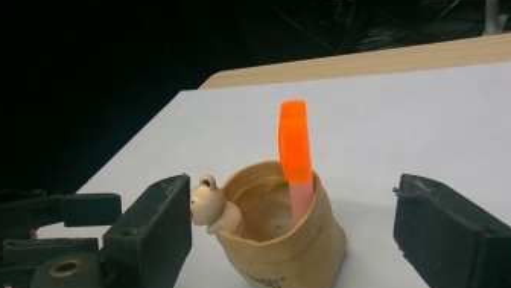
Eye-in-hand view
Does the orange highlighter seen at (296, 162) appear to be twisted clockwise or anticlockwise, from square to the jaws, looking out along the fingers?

Anticlockwise

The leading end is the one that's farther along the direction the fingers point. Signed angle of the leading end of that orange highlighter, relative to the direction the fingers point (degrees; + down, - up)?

73

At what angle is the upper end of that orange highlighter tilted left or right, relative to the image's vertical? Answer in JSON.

{"direction": "left", "degrees": 7}

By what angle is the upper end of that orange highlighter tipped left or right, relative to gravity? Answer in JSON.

{"direction": "right", "degrees": 16}

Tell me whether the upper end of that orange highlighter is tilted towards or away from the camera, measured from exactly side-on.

Towards

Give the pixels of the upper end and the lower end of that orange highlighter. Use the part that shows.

(289, 100) and (304, 222)

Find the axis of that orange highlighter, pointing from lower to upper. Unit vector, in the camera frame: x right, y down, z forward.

x=-0.17, y=-0.86, z=-0.48

